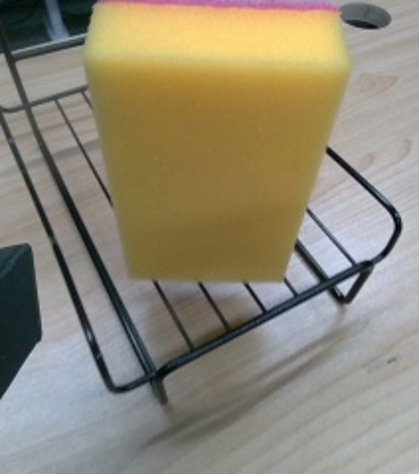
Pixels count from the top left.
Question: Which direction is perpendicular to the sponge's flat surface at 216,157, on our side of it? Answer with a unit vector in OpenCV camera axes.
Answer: [0.01, 0.79, -0.61]

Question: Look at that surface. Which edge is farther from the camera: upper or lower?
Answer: lower

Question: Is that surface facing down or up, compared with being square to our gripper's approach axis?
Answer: down

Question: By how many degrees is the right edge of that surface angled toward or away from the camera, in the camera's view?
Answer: away by 2 deg

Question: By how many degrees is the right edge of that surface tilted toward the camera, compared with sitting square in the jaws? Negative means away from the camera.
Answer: 0

